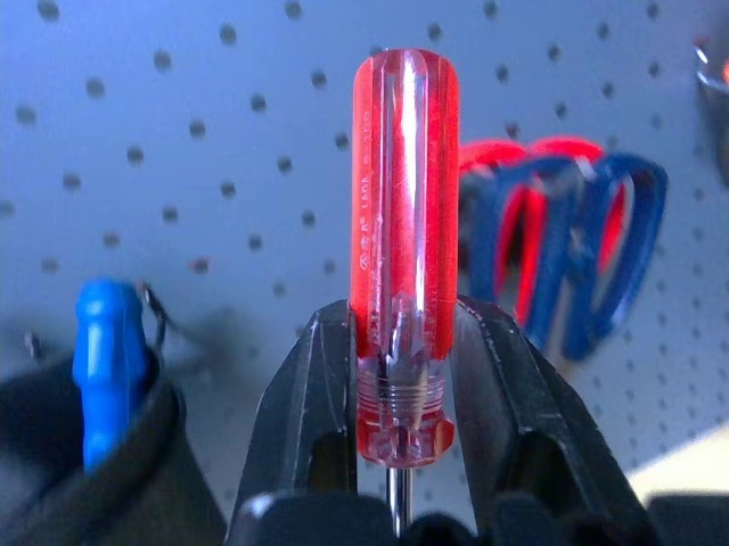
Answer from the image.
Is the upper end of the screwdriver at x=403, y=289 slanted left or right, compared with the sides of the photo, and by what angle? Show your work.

Ends: upper x=400, y=50; lower x=405, y=535
Result: 1 deg left

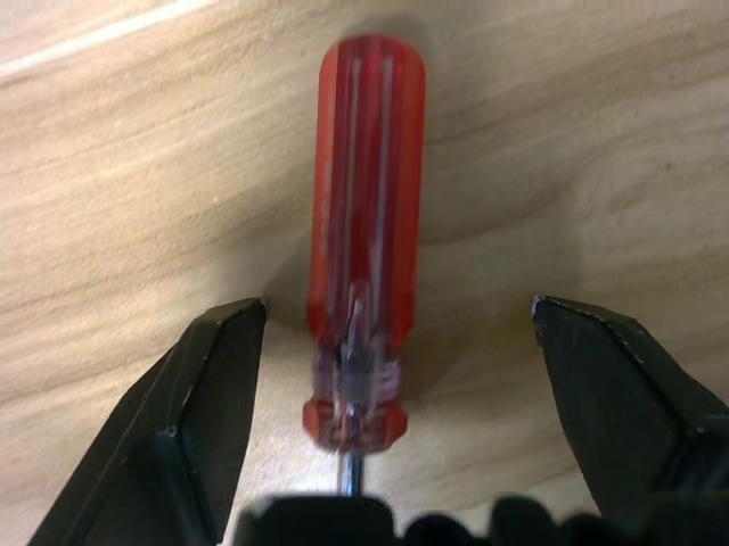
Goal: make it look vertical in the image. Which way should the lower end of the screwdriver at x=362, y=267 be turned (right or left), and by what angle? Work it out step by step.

Ends: lower x=351, y=495; upper x=373, y=35
Result: Turn it 3 deg right

